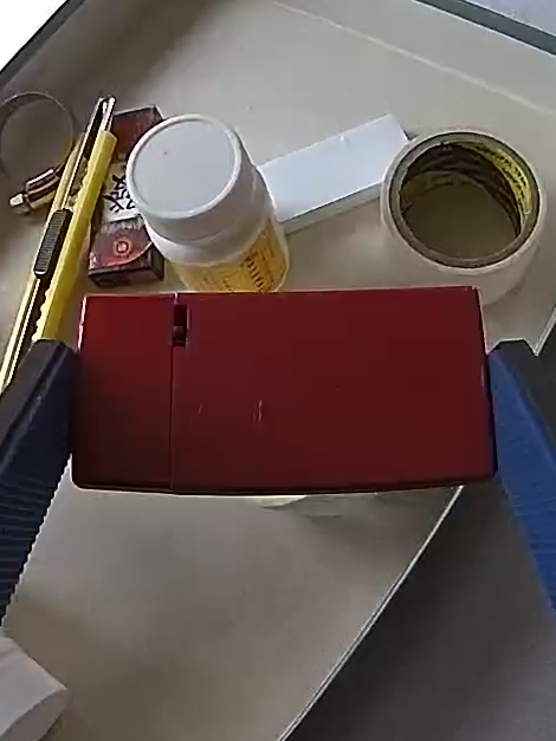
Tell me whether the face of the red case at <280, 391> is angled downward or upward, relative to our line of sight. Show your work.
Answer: Normal (right, down, forward): (-0.02, -0.20, -0.98)
Result: up
